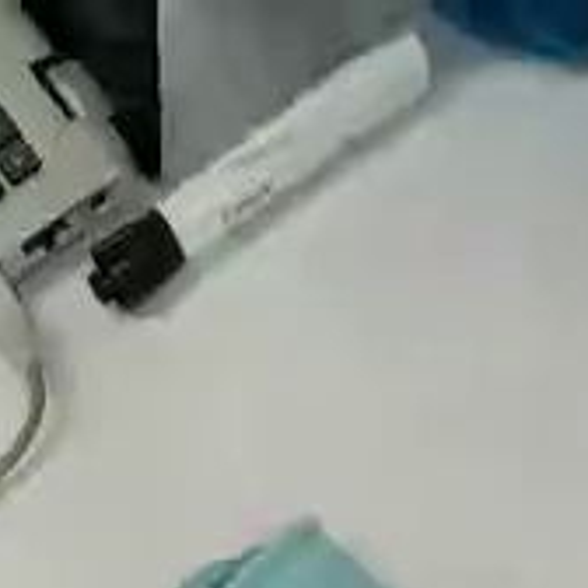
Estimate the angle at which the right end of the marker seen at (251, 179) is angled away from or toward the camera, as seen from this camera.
away by 17°
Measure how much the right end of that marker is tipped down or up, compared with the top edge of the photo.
up by 36°
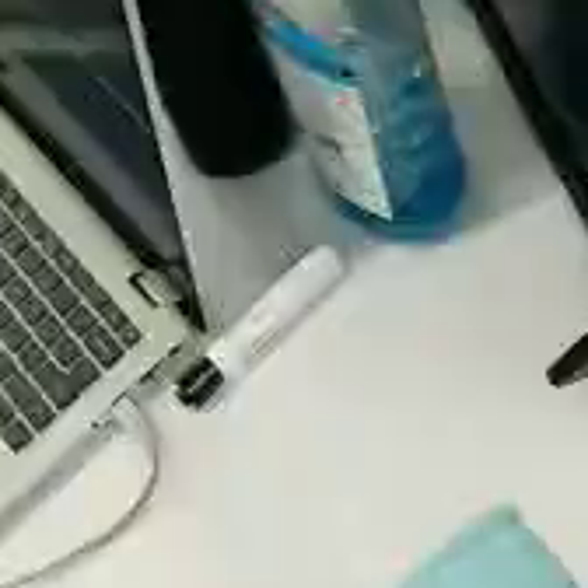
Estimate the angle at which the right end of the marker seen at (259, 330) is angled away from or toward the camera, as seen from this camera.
away by 7°
